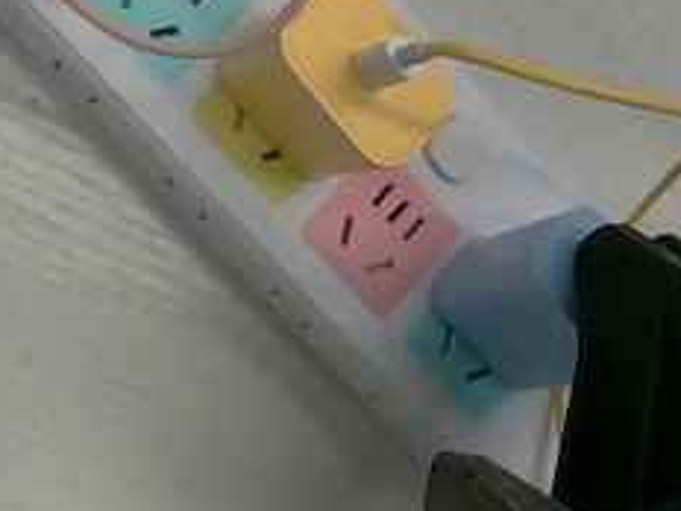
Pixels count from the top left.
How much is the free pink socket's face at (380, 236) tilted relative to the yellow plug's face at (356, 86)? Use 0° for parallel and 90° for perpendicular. 4°
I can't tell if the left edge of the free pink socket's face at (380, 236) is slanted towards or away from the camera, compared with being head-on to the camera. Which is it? Towards the camera
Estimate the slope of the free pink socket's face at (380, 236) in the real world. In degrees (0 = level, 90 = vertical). 0°
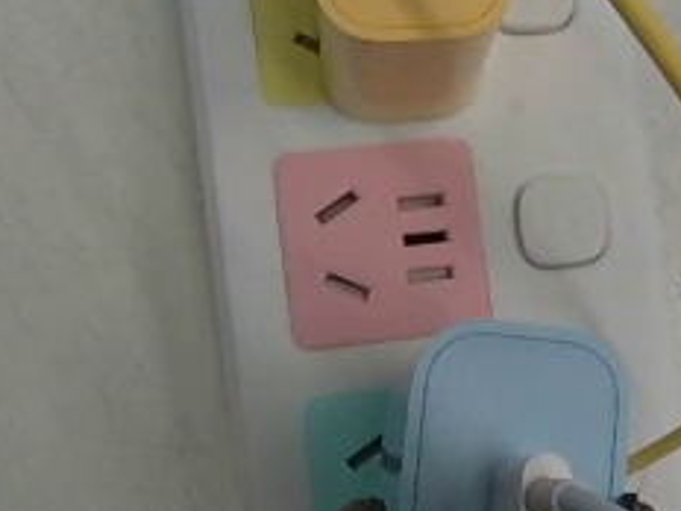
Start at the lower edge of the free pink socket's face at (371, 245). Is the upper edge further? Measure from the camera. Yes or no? Yes
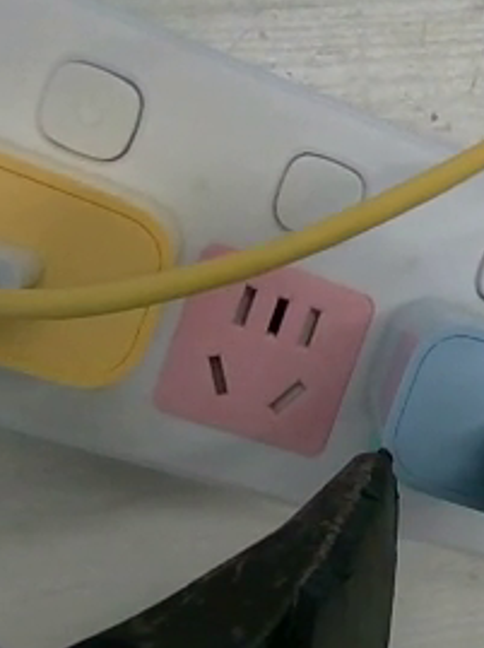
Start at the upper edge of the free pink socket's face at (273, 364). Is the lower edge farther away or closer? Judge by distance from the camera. Farther away
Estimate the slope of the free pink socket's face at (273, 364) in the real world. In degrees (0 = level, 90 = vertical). 3°
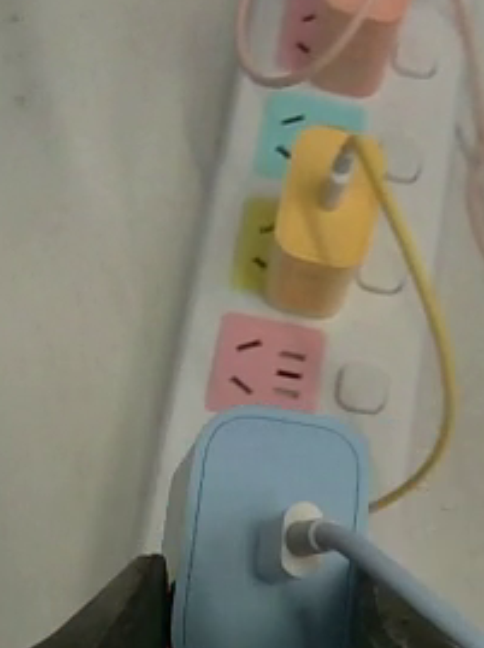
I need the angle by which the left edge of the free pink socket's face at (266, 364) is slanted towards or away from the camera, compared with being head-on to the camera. Towards the camera by 5°
